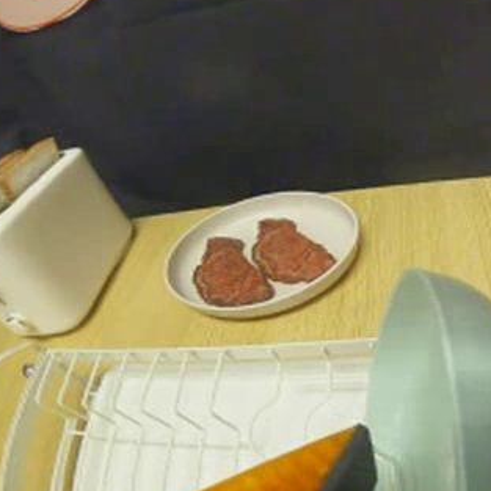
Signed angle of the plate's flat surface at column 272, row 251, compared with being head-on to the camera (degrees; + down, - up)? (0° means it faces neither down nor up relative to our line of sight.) -52
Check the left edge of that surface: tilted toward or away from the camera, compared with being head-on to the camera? away
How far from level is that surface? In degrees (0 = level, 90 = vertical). 1°
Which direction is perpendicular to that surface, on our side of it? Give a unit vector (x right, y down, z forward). [-0.32, -0.76, -0.57]
